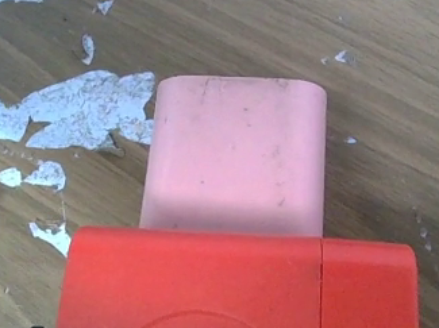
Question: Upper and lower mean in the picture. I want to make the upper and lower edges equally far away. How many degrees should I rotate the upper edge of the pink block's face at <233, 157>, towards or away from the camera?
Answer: turn it towards the camera by 21°

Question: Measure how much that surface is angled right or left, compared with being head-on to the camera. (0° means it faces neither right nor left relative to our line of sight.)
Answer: left by 4°

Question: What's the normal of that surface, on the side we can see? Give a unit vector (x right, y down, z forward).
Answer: [-0.09, -0.35, -0.93]

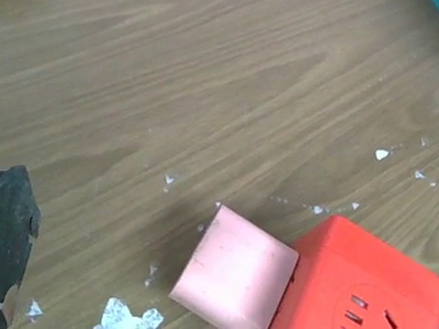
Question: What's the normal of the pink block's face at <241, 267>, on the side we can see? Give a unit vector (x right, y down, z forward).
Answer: [0.21, -0.34, -0.92]

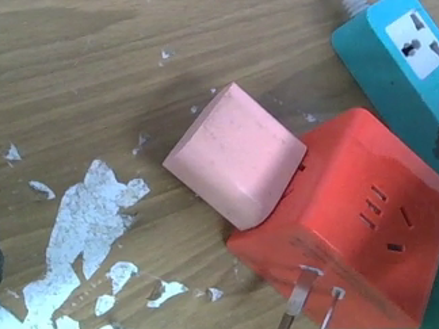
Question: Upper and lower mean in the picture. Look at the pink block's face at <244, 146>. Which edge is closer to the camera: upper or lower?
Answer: the lower edge

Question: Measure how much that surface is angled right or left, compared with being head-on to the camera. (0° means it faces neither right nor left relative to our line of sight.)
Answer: right by 29°

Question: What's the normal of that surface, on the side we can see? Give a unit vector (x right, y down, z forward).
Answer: [0.43, -0.24, -0.87]

